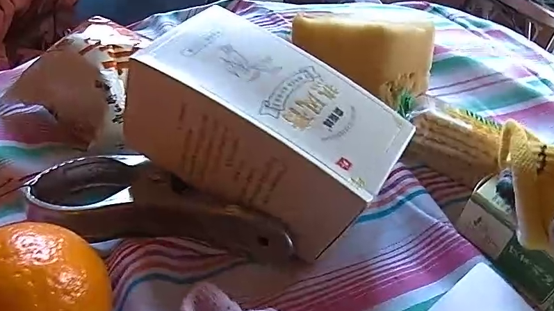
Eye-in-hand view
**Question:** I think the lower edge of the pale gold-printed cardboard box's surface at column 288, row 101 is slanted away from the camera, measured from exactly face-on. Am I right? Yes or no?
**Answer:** no

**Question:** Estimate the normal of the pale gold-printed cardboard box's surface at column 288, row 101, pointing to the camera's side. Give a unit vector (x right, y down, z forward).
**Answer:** [0.28, -0.57, -0.77]

